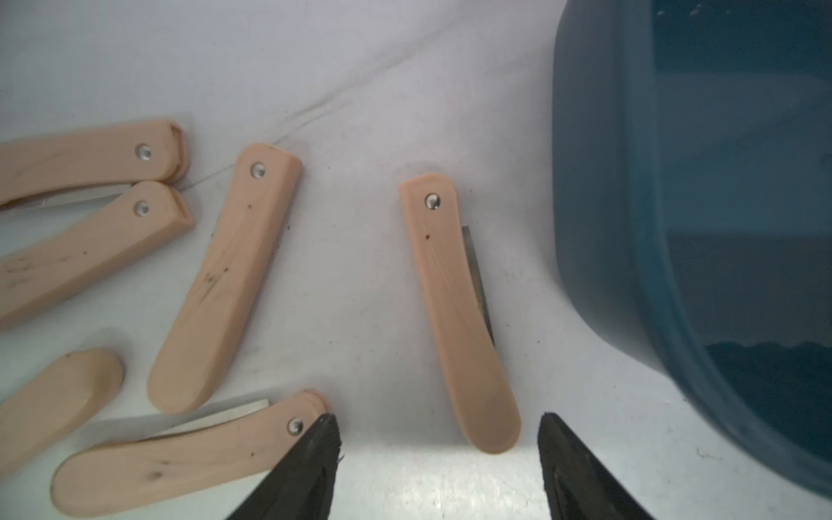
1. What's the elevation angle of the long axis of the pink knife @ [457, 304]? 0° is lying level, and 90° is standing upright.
1°.
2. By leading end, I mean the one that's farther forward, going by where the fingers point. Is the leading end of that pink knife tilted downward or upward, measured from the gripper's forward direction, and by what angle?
Upward by 61°.
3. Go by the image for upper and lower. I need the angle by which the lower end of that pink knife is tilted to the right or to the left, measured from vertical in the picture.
To the right by 14°.
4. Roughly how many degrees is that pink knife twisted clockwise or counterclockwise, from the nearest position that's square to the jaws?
Counterclockwise by 17°.
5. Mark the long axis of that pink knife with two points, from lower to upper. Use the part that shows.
[495, 454] and [423, 175]
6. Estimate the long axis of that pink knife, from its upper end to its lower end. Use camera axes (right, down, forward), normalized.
(0.26, 0.96, -0.06)
